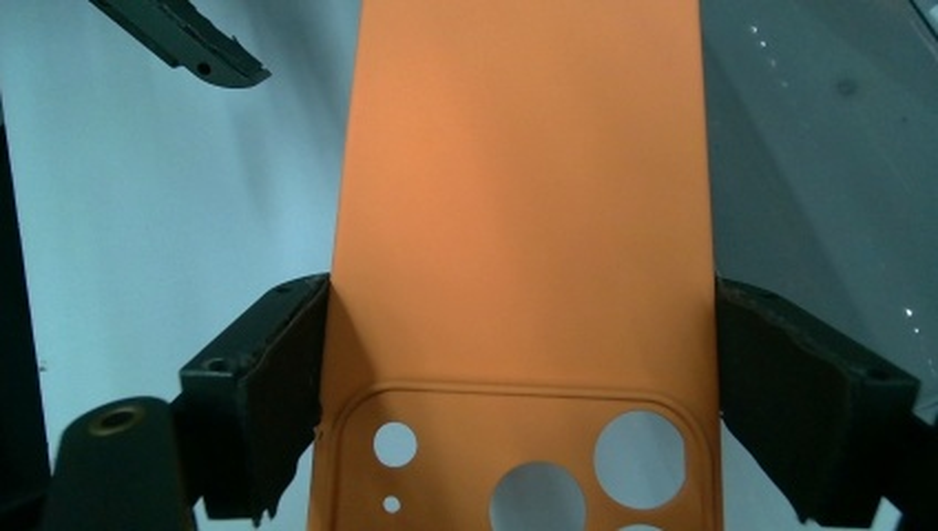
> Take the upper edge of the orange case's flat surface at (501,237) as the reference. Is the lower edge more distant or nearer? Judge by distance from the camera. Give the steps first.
Normal (right, down, forward): [-0.01, -0.16, -0.99]
Result: nearer
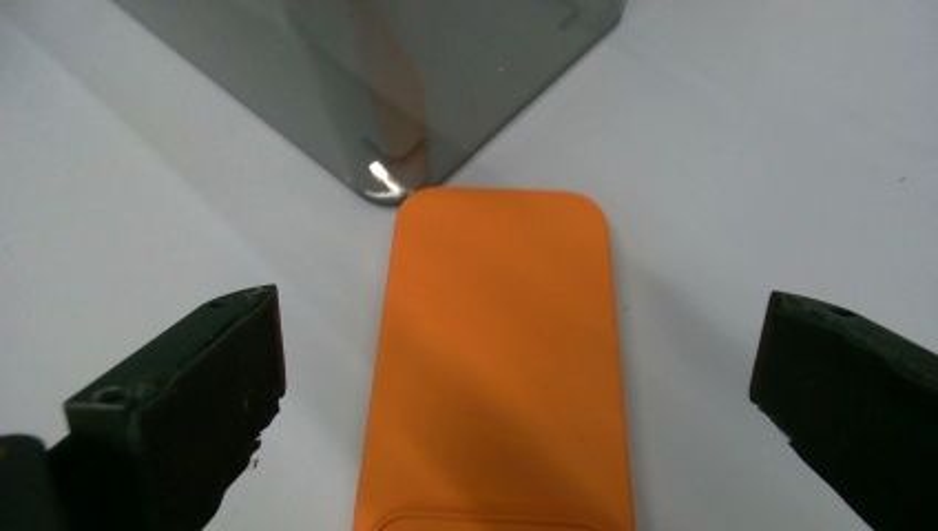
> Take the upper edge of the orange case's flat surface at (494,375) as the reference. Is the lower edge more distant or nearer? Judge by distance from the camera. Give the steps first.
Normal (right, down, forward): [0.00, -0.45, -0.89]
Result: nearer
